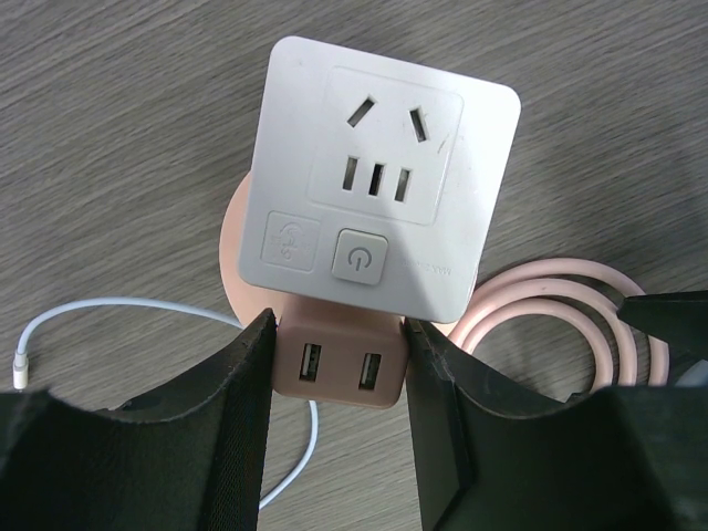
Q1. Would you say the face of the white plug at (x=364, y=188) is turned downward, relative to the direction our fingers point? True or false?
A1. False.

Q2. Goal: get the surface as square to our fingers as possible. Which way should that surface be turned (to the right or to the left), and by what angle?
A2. Turn it 1 degree to the right.

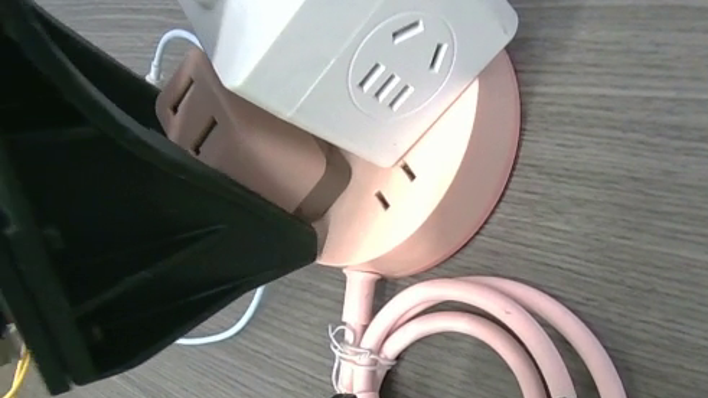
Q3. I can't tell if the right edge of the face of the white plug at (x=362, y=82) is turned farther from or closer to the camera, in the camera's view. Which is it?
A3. Farther from the camera.

